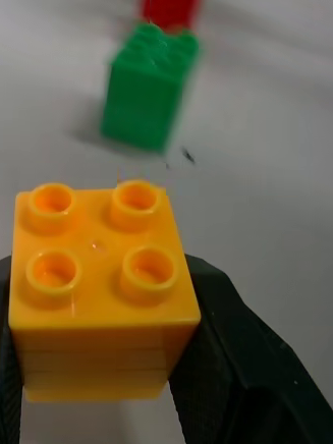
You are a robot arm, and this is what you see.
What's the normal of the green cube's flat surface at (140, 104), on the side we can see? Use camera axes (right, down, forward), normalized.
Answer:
x=-0.20, y=0.70, z=-0.69
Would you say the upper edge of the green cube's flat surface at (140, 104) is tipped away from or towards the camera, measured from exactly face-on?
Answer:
Towards.
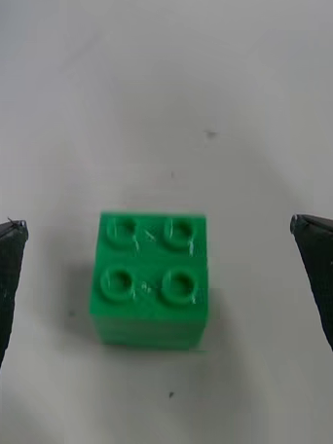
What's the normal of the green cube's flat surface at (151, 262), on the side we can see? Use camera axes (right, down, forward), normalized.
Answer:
x=0.03, y=-0.47, z=-0.88
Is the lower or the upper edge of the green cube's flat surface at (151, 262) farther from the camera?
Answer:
Upper.
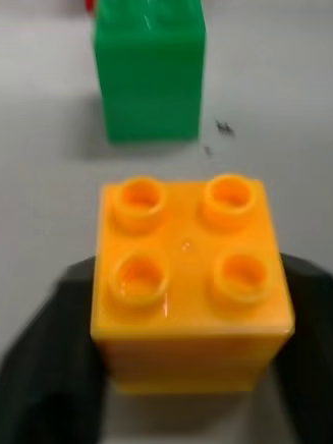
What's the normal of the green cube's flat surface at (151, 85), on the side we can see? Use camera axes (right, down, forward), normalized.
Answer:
x=0.04, y=0.79, z=-0.61
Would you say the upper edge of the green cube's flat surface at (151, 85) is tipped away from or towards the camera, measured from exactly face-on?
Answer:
Towards.
